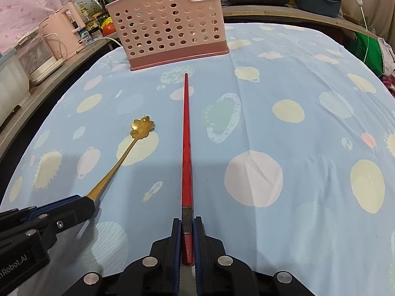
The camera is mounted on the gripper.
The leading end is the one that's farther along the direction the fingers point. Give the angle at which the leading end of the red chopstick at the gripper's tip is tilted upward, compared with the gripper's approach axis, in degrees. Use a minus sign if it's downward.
40
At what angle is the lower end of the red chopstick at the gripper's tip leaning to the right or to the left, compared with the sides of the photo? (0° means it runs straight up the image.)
right by 1°
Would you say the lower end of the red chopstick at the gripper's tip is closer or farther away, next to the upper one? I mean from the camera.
closer
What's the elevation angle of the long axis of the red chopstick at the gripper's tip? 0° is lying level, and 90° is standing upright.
2°
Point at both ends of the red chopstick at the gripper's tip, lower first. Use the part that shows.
(188, 266) and (186, 73)
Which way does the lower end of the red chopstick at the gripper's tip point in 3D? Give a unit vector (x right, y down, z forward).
(0.04, 0.72, -0.69)
